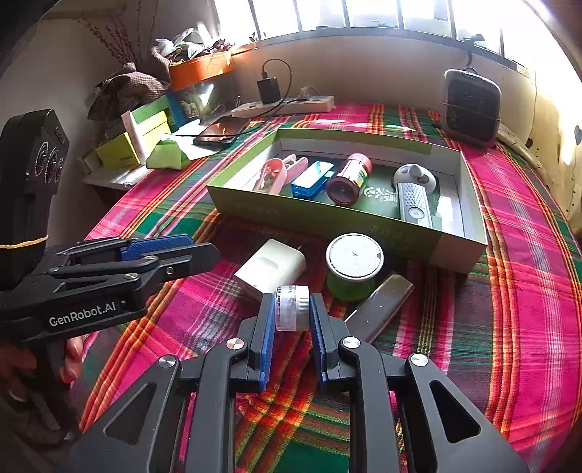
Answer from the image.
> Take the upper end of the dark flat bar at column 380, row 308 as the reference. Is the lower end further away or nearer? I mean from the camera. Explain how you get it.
Ends: lower column 354, row 338; upper column 404, row 277
Axis, upper to lower (right, down, forward): [-0.73, 0.56, -0.38]
Result: Nearer
